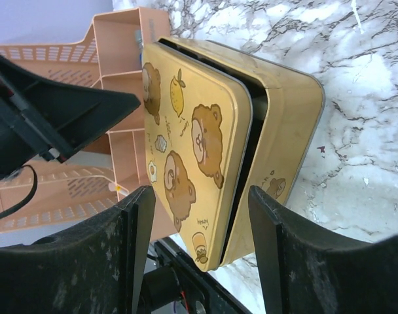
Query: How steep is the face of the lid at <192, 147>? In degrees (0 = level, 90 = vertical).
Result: 4 deg
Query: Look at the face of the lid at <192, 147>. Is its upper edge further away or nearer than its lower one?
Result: nearer
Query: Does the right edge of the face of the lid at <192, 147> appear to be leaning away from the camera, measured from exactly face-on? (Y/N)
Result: N
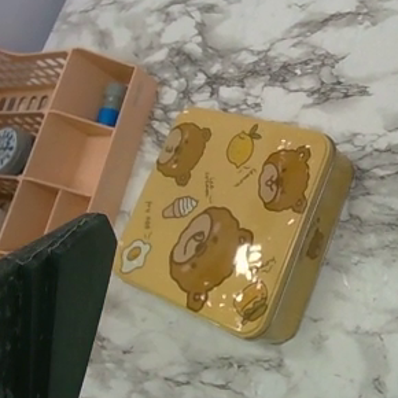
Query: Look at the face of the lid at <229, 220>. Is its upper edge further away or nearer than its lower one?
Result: further away
